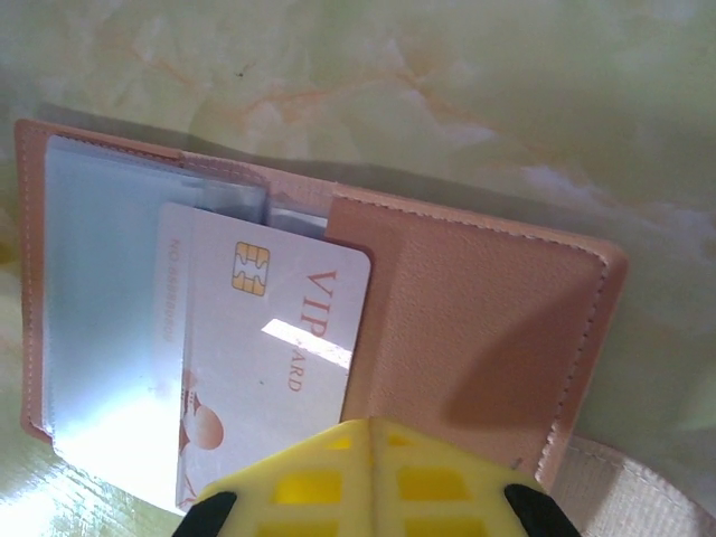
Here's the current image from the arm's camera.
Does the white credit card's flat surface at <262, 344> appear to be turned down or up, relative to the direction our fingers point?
Up
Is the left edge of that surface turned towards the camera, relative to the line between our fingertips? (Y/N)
N
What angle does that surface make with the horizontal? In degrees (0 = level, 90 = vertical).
3 degrees
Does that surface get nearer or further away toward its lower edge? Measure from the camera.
Further away
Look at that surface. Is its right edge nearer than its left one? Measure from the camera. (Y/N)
Y
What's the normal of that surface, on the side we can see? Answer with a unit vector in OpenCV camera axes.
x=-0.29, y=0.16, z=-0.94
